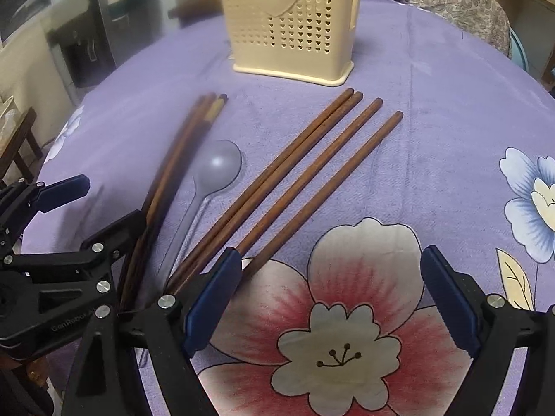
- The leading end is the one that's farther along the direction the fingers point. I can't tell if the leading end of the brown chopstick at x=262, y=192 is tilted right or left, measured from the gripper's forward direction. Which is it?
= Right
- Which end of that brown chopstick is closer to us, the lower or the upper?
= Lower
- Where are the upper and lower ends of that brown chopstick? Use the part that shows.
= x=361, y=92 and x=171, y=296
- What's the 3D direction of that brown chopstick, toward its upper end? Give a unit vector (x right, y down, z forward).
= (0.63, -0.71, 0.32)
